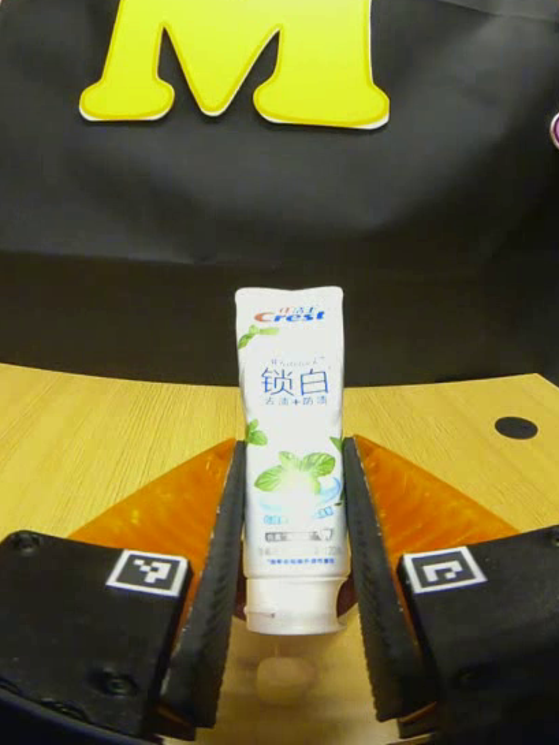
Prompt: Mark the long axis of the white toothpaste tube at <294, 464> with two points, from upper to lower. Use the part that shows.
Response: <290, 288> and <299, 634>

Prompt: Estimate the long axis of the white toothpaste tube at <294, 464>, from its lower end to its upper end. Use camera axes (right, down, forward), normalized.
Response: x=-0.01, y=-0.97, z=0.24

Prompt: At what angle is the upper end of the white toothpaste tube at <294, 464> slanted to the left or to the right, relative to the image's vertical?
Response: 1° to the left

